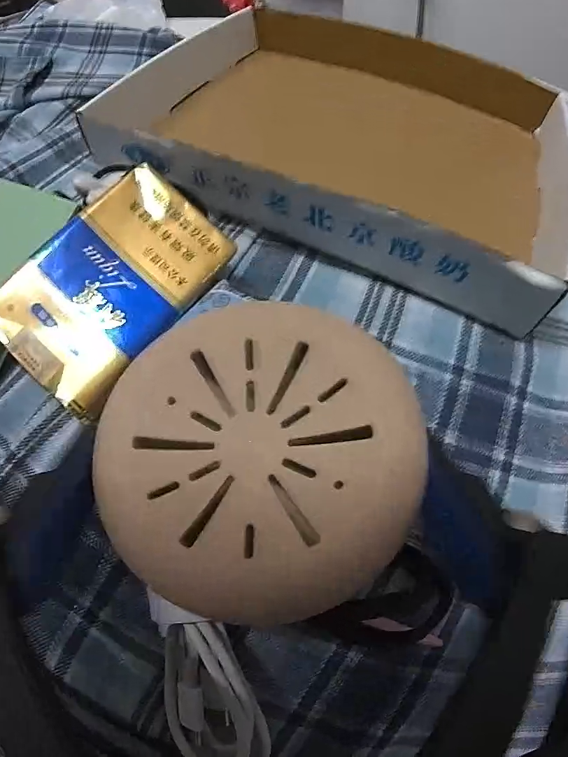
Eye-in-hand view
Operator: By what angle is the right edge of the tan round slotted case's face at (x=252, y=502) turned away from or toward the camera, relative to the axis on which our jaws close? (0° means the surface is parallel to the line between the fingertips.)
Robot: toward the camera by 3 deg
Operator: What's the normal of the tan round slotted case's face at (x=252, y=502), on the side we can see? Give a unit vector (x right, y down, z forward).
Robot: (0.02, -0.38, -0.93)
